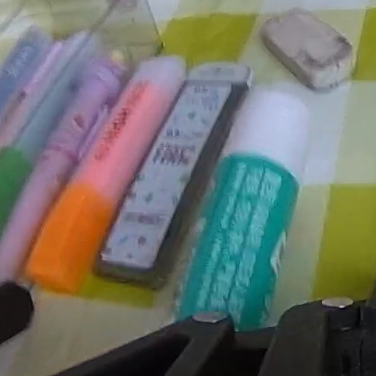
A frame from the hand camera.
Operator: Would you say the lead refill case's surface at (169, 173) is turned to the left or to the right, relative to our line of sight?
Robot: left
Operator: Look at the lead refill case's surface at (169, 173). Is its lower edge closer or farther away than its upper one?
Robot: closer
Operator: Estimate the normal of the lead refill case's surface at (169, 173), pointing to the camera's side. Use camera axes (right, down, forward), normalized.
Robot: (-0.33, -0.61, -0.72)
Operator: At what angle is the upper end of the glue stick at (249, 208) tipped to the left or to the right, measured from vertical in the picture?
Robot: 17° right
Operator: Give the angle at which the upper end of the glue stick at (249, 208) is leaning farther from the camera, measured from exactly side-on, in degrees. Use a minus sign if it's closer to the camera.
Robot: 36
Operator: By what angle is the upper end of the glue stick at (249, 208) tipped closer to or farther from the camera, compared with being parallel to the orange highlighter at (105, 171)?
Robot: 5° farther
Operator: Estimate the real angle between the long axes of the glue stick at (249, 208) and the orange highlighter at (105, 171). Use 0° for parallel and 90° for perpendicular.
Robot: 5°
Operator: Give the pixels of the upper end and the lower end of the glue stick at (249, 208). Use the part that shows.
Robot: (289, 85) and (215, 331)
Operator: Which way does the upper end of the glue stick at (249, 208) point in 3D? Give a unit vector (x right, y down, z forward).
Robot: (0.32, -0.76, 0.56)
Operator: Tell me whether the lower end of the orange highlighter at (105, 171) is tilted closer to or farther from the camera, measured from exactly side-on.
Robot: closer
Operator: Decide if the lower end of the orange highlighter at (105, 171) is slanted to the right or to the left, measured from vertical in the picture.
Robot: left
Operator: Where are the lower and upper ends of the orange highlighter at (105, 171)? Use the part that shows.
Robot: (47, 292) and (174, 54)
